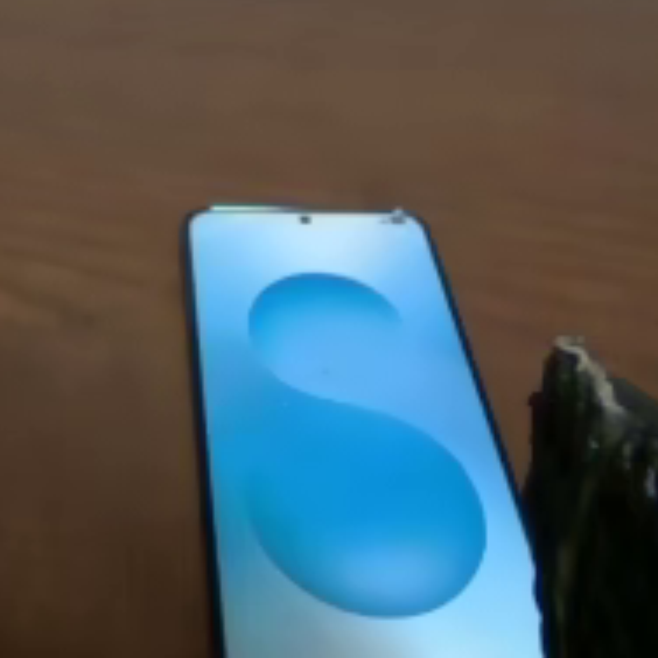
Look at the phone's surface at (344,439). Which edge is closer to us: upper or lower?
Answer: the lower edge
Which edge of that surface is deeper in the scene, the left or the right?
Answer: the right edge
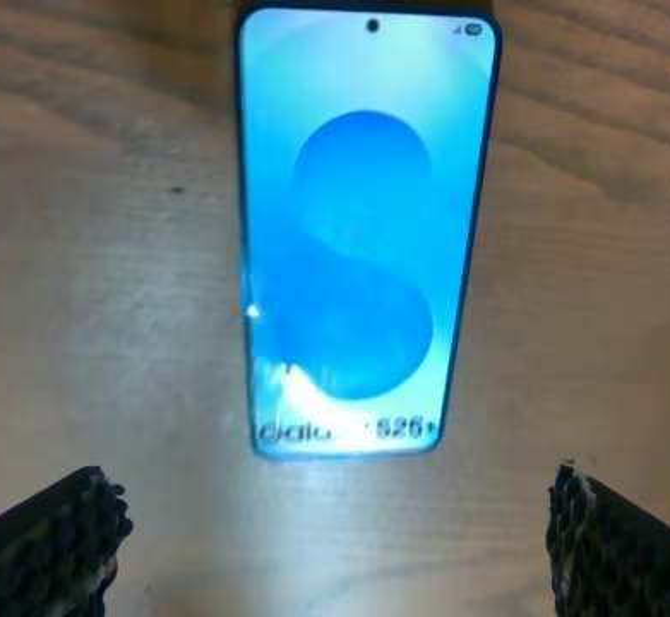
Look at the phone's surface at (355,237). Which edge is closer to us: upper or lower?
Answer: the upper edge
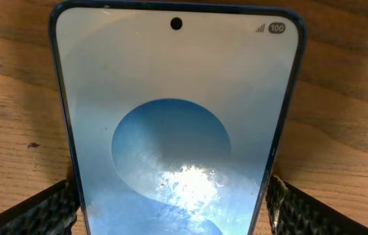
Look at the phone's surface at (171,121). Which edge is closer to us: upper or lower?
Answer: the upper edge
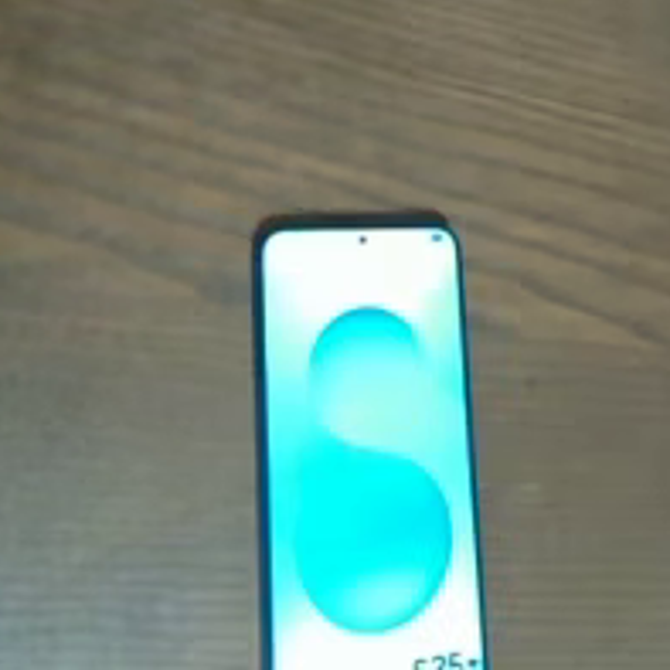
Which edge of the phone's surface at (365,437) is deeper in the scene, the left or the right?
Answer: the right edge
